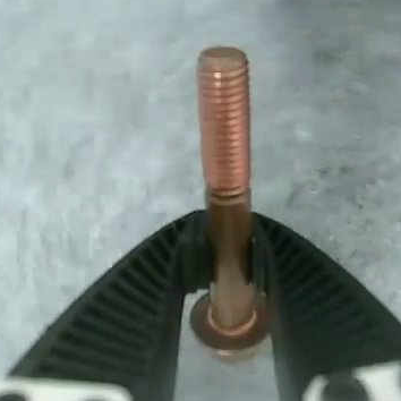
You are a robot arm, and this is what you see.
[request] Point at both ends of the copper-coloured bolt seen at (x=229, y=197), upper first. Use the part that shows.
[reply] (x=224, y=47) and (x=236, y=358)
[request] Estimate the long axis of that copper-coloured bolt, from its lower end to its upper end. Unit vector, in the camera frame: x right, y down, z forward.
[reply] [-0.06, -0.84, -0.54]
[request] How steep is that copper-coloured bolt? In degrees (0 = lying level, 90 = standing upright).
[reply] 6 deg.
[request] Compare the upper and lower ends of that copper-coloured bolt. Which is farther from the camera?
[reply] Lower.
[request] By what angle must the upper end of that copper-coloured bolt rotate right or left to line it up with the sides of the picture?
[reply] Turn it right by 2 deg.
